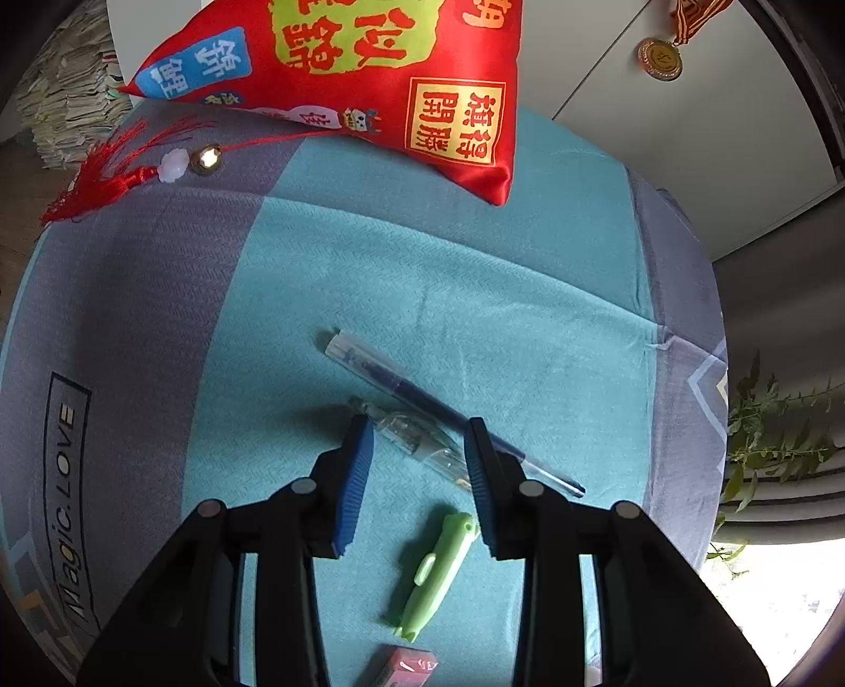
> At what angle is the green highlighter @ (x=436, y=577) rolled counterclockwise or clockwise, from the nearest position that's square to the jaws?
clockwise by 27 degrees
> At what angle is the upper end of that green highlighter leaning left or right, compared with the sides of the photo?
right by 27 degrees
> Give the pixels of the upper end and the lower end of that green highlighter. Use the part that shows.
(x=466, y=513) and (x=403, y=639)
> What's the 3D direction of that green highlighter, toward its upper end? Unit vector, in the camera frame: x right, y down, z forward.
x=0.39, y=-0.87, z=0.31
